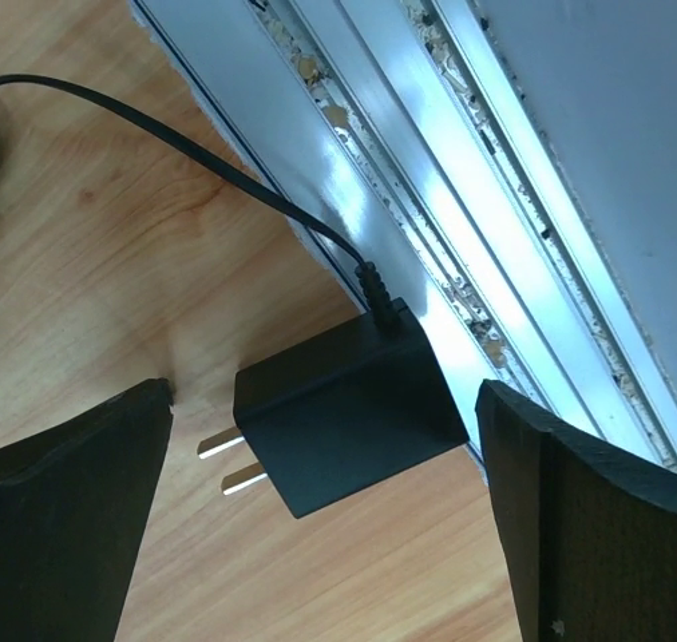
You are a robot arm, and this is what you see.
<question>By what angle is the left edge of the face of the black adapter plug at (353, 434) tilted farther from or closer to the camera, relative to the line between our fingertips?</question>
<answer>7 degrees closer to the camera.</answer>
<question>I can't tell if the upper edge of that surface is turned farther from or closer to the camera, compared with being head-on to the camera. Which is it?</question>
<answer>Closer to the camera.</answer>
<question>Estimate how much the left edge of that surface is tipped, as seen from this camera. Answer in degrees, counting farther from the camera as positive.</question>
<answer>-9</answer>
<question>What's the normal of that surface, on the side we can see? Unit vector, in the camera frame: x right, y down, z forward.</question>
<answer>x=0.11, y=0.35, z=-0.93</answer>
